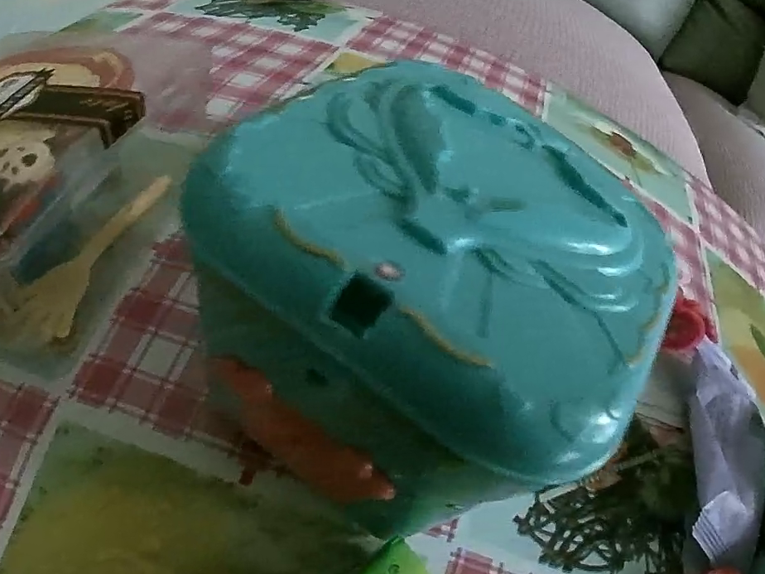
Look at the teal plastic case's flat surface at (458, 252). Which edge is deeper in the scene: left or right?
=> the right edge
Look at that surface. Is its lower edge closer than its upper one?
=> yes
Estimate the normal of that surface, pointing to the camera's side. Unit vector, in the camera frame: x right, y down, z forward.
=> x=0.22, y=-0.55, z=-0.80
